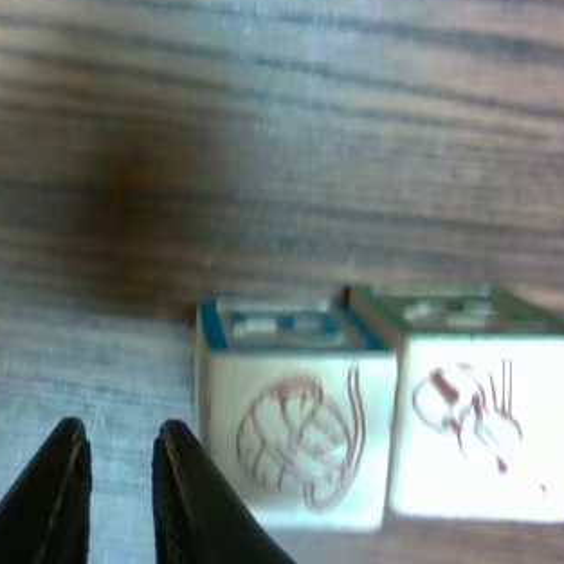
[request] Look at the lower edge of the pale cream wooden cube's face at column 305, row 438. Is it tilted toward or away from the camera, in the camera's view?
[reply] Away from the camera.
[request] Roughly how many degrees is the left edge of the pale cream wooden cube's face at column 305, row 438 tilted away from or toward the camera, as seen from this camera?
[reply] 15 deg toward the camera.
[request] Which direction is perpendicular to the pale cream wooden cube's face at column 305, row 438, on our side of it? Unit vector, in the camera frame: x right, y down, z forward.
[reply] [0.21, 0.22, -0.95]
